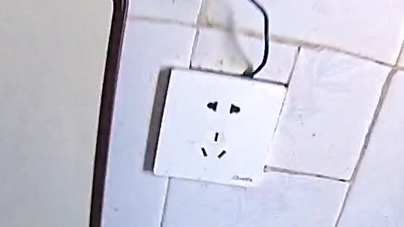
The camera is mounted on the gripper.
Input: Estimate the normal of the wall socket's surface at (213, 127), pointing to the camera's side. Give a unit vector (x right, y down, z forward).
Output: [0.08, 0.34, -0.94]
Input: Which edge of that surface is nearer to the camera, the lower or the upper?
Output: the upper edge
